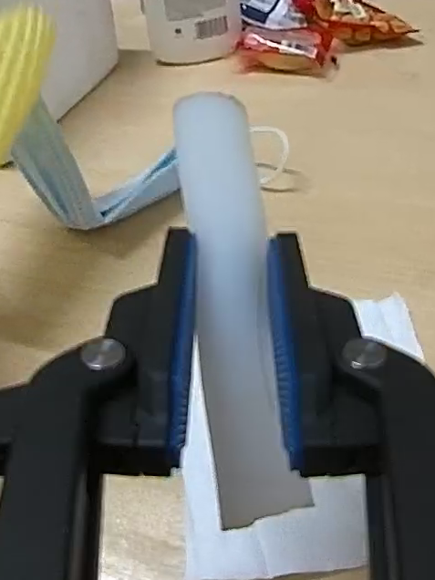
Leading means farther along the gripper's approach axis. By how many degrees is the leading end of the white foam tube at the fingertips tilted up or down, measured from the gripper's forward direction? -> 35 deg up
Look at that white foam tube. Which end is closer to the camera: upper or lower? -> Lower
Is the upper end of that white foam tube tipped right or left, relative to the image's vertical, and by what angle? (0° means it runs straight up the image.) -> 6 deg left
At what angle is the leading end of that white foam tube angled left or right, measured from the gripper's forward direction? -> 6 deg left
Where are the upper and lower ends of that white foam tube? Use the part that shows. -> (213, 92) and (256, 526)
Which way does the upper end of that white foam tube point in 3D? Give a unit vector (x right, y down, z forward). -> [-0.08, -0.93, 0.36]
